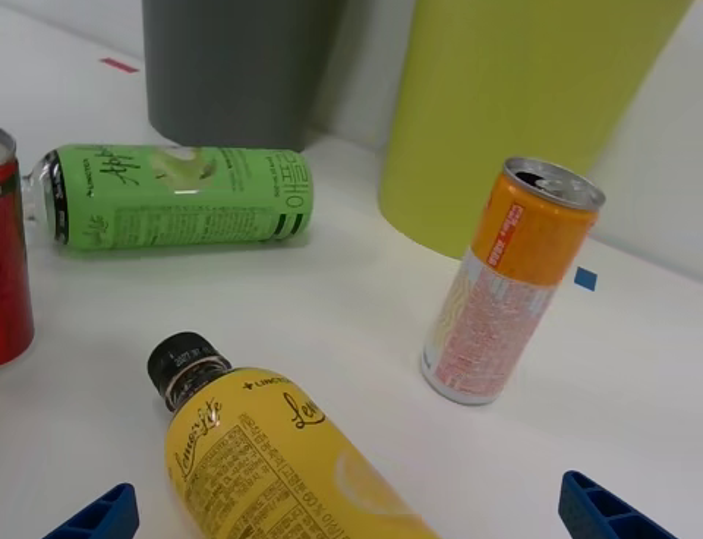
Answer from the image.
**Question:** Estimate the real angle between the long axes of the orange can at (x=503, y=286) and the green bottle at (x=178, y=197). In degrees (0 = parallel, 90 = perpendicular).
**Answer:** 89 deg

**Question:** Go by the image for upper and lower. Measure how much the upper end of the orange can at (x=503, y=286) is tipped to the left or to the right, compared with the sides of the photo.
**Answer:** right by 24 deg

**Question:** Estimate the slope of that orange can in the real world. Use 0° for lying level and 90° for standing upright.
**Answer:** 88 deg

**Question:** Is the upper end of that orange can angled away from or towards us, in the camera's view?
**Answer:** towards

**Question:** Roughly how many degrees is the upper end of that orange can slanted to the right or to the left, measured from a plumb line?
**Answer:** left by 2 deg

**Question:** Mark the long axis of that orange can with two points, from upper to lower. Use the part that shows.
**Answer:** (x=557, y=165) and (x=453, y=399)

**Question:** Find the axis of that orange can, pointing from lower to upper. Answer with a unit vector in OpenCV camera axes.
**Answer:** [0.22, -0.84, -0.50]

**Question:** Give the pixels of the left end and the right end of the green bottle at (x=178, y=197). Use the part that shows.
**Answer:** (x=26, y=199) and (x=312, y=196)

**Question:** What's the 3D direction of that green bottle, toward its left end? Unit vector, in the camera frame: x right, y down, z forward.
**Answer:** [-0.84, 0.07, -0.53]

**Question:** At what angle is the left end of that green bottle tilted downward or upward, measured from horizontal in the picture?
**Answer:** down by 1 deg

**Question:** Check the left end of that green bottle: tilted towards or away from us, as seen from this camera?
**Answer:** towards

